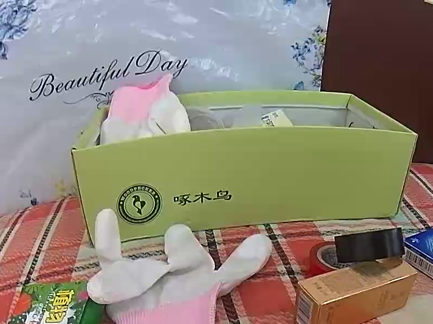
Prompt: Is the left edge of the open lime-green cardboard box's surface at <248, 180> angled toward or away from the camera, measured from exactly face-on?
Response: toward

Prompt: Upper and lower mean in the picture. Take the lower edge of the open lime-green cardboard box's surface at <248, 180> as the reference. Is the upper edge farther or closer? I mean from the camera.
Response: closer

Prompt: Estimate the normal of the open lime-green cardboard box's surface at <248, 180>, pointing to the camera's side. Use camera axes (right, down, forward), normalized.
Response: x=0.11, y=0.37, z=-0.92

